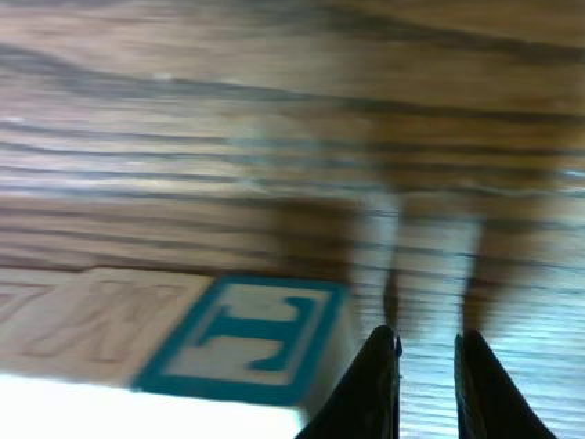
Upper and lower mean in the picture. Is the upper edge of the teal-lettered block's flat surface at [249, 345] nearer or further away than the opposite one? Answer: further away
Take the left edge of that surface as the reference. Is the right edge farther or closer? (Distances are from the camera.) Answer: closer
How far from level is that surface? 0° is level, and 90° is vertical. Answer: 88 degrees
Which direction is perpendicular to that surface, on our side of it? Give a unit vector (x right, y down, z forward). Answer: [-0.17, -0.82, -0.55]
